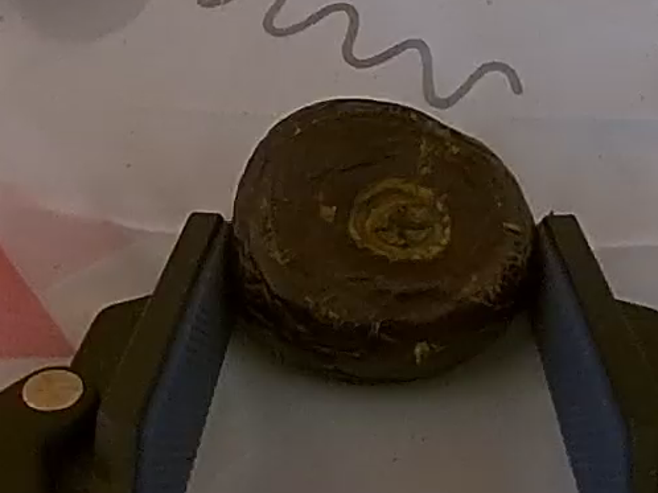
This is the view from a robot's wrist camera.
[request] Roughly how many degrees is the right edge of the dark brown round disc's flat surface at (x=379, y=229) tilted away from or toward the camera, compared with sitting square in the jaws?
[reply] Away by 1°.
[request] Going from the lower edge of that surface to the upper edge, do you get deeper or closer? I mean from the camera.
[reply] Deeper.
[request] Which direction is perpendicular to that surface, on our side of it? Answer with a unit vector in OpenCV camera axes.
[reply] x=-0.03, y=-0.44, z=-0.90
